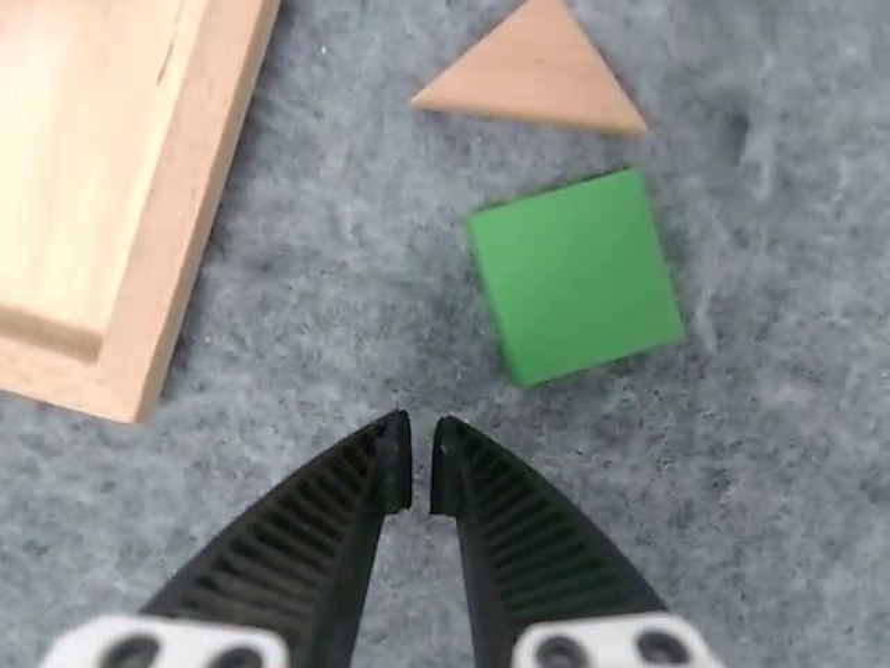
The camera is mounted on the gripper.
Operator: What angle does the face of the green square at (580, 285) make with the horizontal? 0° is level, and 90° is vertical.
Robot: 2 degrees.
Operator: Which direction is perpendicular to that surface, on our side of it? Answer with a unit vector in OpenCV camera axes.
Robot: (0.05, 0.04, -1.00)
